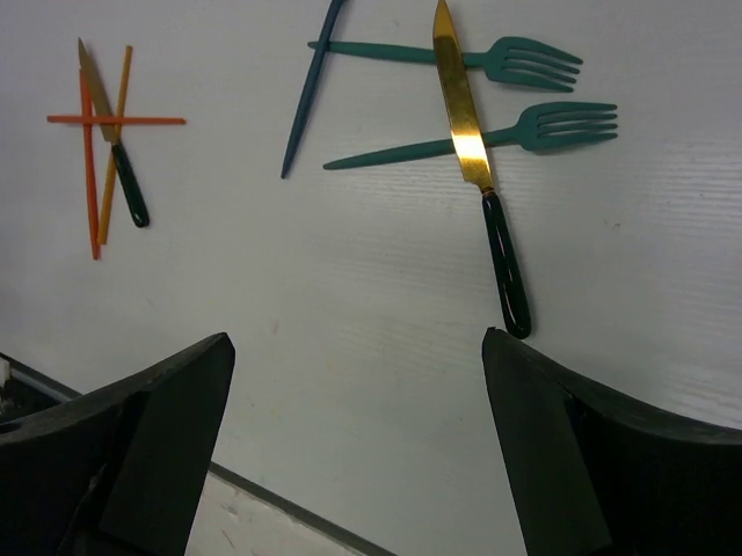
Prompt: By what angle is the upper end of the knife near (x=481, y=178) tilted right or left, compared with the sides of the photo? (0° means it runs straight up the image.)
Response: Left by 16 degrees

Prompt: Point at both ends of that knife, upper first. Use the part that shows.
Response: (x=431, y=4) and (x=526, y=337)

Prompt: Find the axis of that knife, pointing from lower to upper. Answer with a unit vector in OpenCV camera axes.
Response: (-0.26, -0.96, 0.05)

